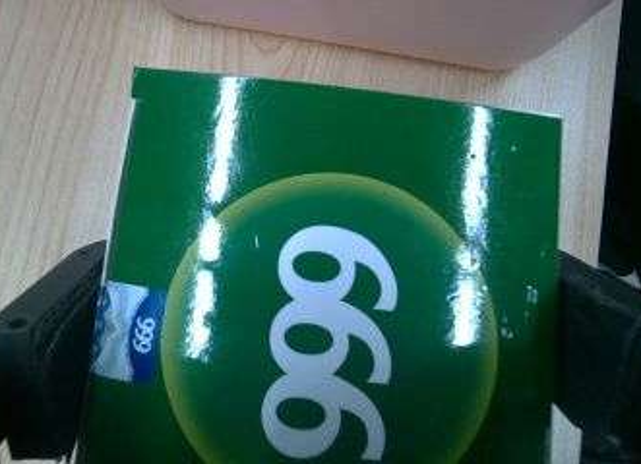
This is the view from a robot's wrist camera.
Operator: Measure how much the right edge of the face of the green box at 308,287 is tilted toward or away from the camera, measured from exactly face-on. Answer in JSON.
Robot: {"direction": "away", "degrees": 5}
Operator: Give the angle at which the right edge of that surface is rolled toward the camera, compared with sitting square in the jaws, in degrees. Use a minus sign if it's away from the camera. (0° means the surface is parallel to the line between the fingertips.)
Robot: 1
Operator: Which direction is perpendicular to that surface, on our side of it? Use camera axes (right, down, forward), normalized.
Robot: [0.12, -0.08, -0.99]
